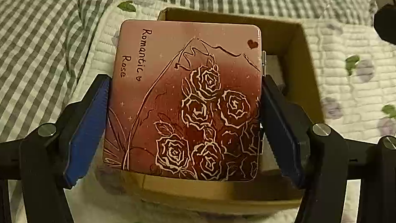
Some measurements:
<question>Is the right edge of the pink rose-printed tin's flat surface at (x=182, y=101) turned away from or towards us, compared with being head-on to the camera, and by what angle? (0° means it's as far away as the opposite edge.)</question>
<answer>3° towards</answer>
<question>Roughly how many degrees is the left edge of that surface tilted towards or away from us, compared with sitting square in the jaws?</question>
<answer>4° away</answer>
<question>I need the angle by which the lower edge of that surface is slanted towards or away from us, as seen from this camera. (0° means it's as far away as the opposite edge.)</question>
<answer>5° towards</answer>
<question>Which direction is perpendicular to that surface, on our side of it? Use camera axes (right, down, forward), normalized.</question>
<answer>x=0.00, y=-0.05, z=-1.00</answer>
